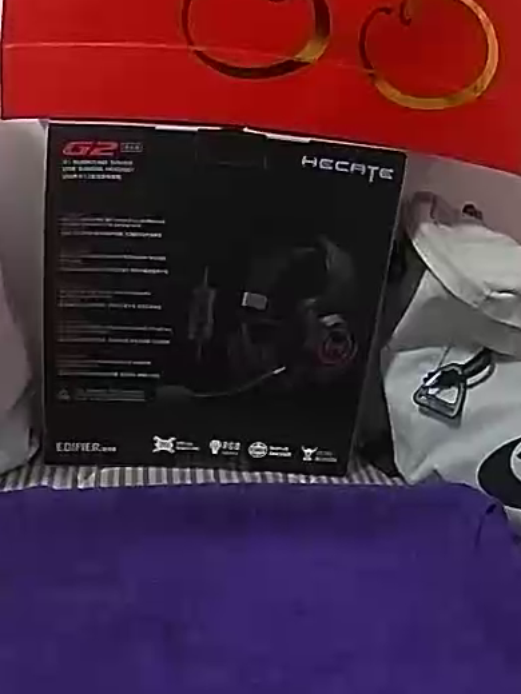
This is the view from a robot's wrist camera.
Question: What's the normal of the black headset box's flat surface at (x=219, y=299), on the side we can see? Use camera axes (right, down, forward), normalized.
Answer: (0.12, 0.35, -0.93)

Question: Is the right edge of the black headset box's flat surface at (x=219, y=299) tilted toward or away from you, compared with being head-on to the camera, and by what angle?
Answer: 5° away

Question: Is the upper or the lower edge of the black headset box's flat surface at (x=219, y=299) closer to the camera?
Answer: upper

